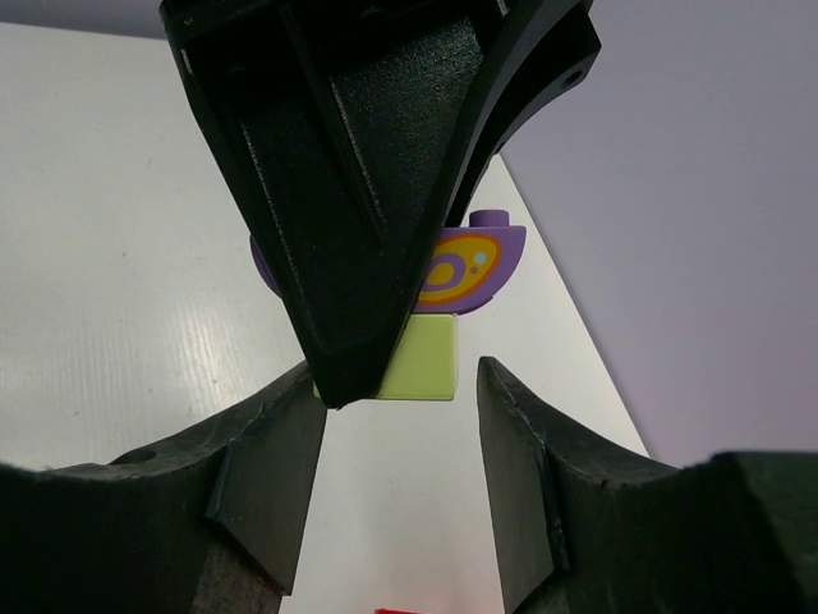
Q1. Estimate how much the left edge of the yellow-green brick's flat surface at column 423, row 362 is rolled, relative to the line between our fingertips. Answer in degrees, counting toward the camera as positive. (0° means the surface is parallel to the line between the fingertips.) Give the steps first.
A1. Normal (right, down, forward): (-0.07, 0.02, -1.00)
Line between the fingertips: (1.00, 0.00, -0.03)
Result: -2

